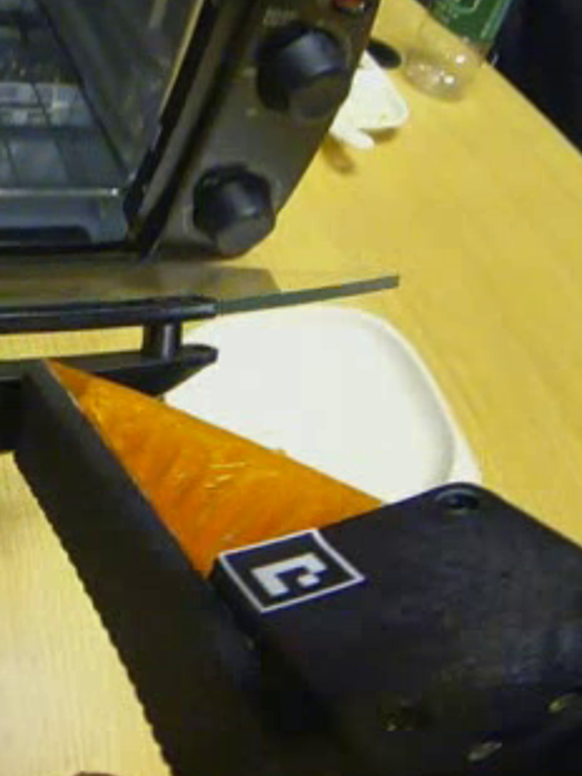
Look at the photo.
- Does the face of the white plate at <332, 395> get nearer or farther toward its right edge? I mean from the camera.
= farther
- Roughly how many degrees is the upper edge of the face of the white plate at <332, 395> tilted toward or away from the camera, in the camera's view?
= 31 degrees away
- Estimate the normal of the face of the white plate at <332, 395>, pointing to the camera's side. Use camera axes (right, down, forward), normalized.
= [0.42, -0.47, -0.78]
